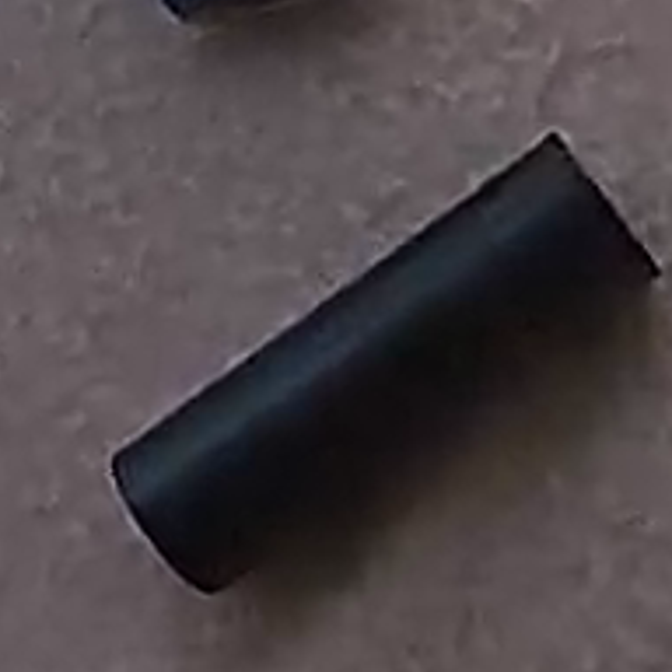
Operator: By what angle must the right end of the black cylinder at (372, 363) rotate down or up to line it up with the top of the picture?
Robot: turn it down by 38°
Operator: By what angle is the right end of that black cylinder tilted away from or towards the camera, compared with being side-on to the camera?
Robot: towards by 7°
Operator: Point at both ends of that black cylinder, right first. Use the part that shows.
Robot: (598, 182) and (143, 540)
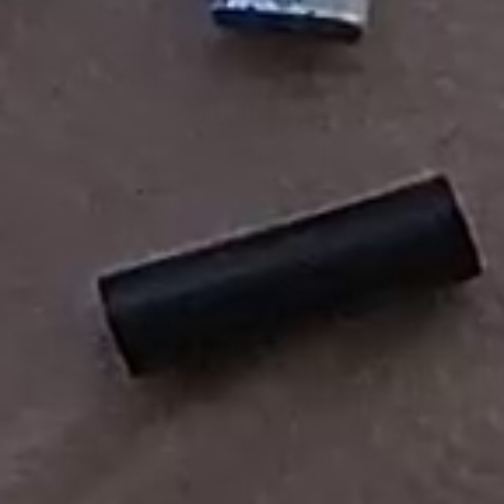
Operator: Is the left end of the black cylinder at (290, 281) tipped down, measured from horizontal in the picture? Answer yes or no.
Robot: yes
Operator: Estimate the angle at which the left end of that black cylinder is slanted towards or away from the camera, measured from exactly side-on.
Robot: away by 1°
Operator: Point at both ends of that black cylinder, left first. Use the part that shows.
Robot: (107, 334) and (470, 221)
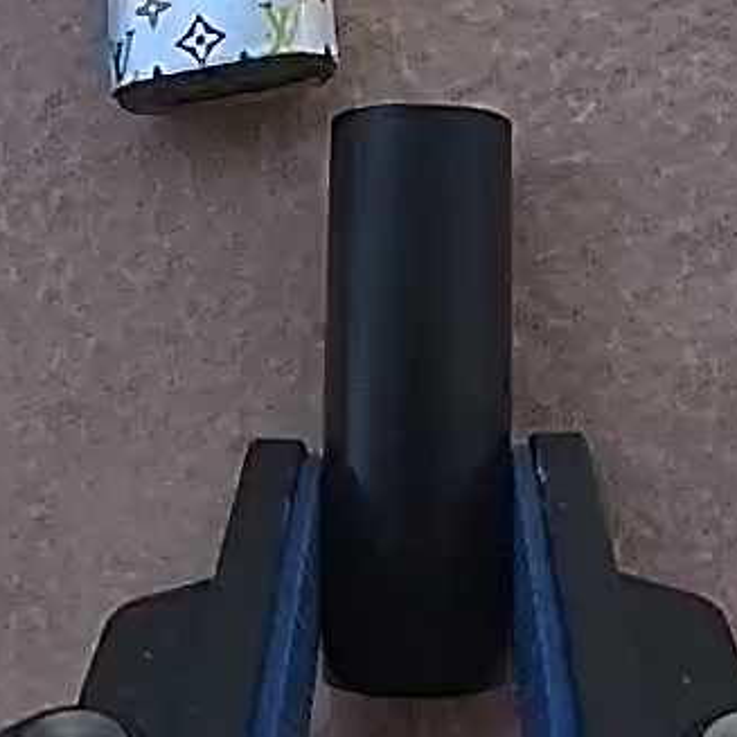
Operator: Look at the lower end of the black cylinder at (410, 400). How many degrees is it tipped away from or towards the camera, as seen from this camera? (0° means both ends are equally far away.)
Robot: away by 1°
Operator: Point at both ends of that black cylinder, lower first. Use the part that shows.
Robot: (415, 697) and (405, 102)
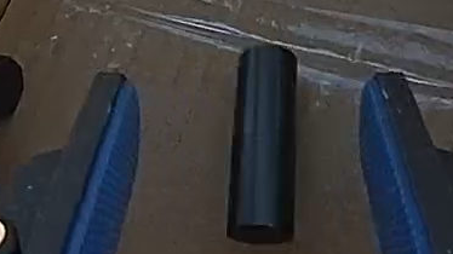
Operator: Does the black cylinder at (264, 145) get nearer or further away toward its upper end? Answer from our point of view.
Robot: further away
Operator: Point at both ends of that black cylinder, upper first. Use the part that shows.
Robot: (267, 45) and (261, 244)
